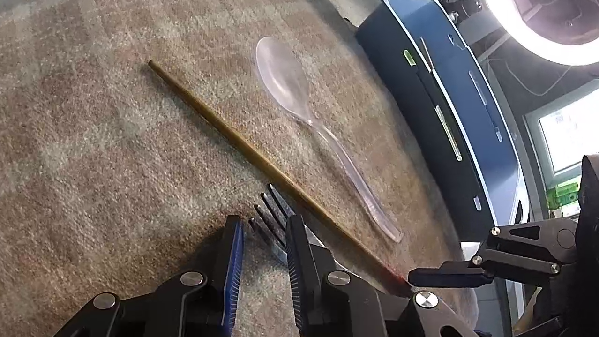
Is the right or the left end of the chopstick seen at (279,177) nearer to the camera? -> the left end
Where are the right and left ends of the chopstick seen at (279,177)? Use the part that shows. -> (410,289) and (148,61)
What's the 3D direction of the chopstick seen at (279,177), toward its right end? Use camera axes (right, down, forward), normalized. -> (0.70, 0.64, 0.33)
